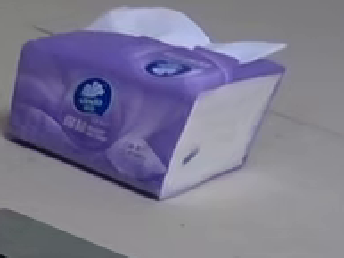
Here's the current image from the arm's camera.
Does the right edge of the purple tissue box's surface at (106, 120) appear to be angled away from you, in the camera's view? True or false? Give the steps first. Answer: Normal (right, down, forward): x=-0.50, y=0.11, z=-0.86
Result: false
